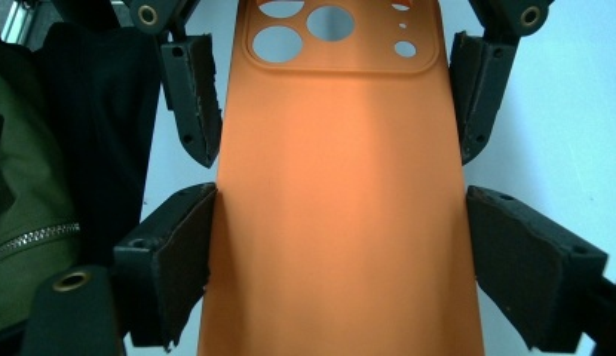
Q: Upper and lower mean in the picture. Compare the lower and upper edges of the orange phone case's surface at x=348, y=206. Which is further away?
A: Upper.
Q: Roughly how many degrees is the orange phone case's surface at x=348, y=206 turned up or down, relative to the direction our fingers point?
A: 33 degrees up.
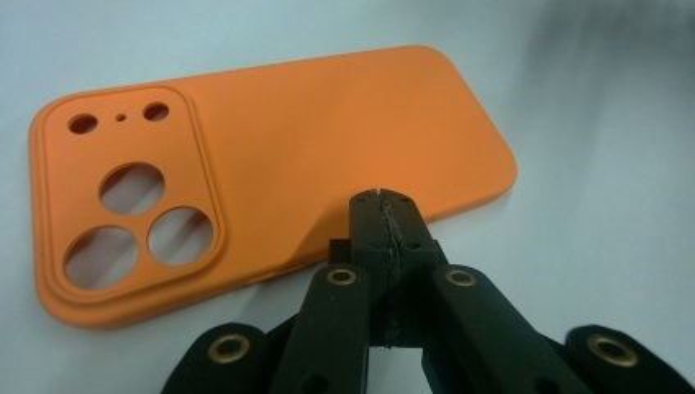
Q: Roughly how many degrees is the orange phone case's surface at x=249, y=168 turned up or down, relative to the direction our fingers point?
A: 43 degrees up.
